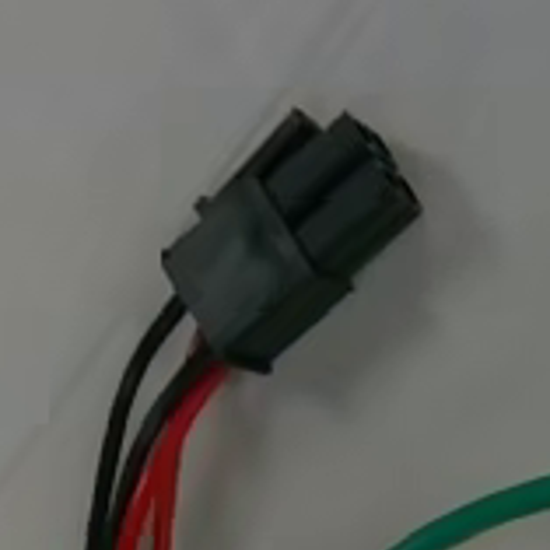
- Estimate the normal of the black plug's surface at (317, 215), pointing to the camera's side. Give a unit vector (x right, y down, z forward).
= (-0.28, -0.21, -0.94)
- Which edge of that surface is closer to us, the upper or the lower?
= lower
